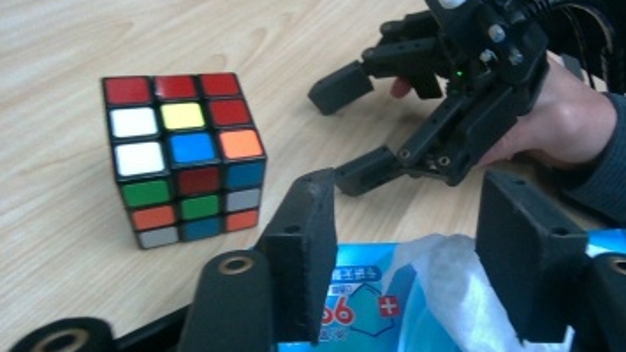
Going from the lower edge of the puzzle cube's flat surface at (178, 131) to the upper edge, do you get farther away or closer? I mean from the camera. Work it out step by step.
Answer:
Normal (right, down, forward): x=0.18, y=-0.59, z=-0.79
Result: farther away
